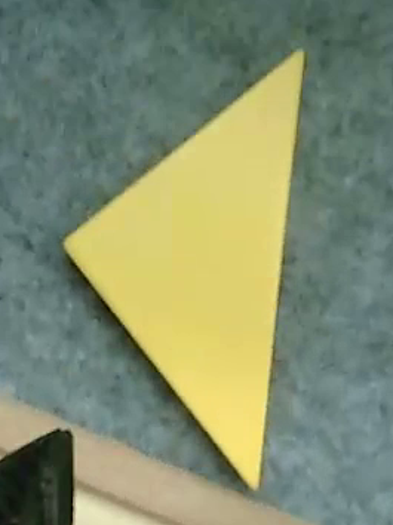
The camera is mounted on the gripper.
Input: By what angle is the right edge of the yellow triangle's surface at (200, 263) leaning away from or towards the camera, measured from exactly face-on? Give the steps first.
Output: Normal (right, down, forward): [0.09, -0.10, -0.99]
Result: 5° away
